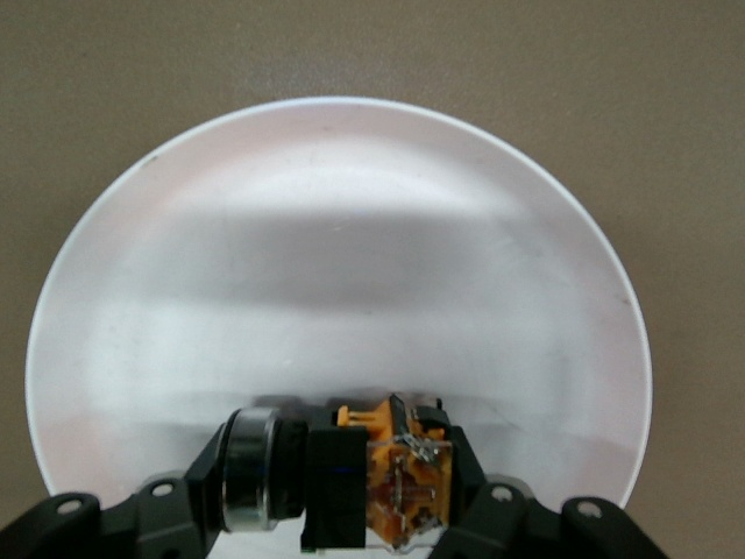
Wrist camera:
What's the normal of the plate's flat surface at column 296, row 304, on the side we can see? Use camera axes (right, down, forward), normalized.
x=0.00, y=0.20, z=-0.98
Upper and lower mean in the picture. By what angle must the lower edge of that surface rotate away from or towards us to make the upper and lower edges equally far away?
Turn it towards us by 15°.
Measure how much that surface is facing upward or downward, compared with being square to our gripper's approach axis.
Downward by 5°.
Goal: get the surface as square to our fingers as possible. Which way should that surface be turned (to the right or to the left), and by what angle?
0°.
